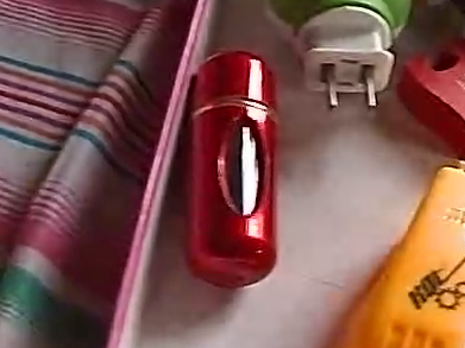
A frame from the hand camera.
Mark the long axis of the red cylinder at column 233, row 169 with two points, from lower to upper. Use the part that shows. column 230, row 286 and column 236, row 51
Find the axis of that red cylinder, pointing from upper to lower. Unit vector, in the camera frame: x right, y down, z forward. [-0.02, 0.87, -0.50]
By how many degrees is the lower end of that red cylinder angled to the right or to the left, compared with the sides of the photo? 1 degree to the left
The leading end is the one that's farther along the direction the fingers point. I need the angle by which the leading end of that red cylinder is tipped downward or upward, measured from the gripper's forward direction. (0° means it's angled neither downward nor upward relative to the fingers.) 27 degrees upward
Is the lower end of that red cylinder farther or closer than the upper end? closer
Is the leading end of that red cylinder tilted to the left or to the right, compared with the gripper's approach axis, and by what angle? 3 degrees to the right
